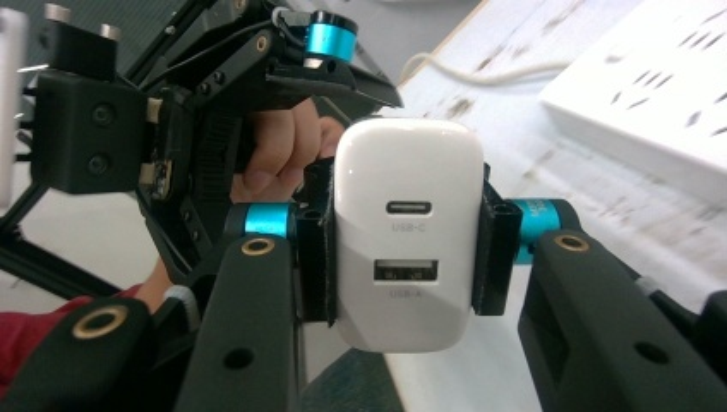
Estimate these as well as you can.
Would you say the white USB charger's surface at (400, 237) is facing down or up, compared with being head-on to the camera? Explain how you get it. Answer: Normal (right, down, forward): [-0.02, 0.18, -0.98]
Result: Down.
